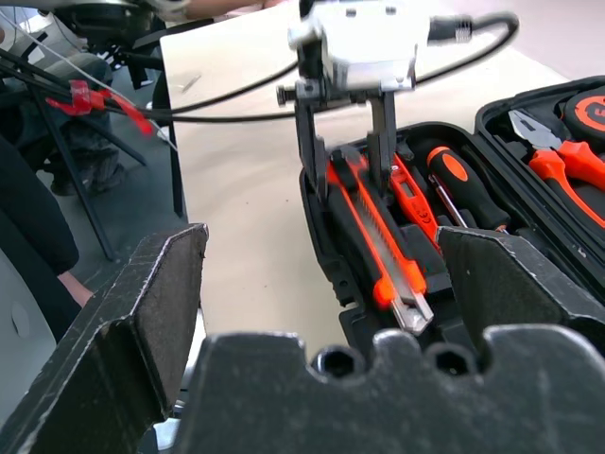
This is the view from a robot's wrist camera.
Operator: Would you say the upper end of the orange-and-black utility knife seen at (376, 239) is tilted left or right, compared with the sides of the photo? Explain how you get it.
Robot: Ends: upper (332, 151); lower (422, 332)
Result: left
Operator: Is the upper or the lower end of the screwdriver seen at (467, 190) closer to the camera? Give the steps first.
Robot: Ends: upper (432, 150); lower (504, 233)
Axis, lower to upper (right, down, forward): [-0.31, -0.73, 0.60]
Result: the lower end
